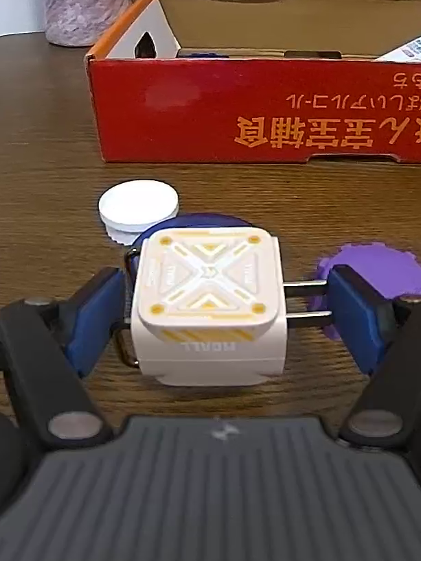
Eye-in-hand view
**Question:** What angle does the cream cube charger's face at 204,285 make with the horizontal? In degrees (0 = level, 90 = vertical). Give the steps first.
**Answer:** Normal (right, down, forward): x=-0.05, y=-0.70, z=-0.71
Up: x=-0.03, y=-0.74, z=-0.67
Result: 3 deg

